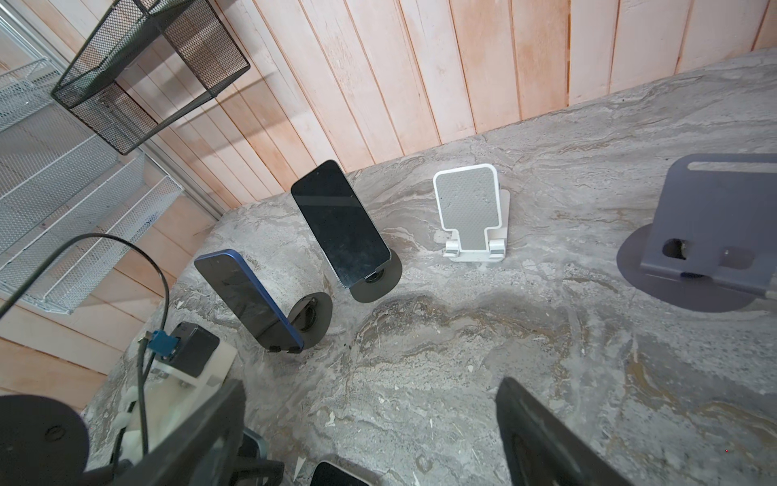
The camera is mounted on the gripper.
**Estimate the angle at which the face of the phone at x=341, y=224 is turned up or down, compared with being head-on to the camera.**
up by 10°

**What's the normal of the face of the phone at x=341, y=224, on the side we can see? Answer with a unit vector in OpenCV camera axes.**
(-0.04, -0.11, -0.99)

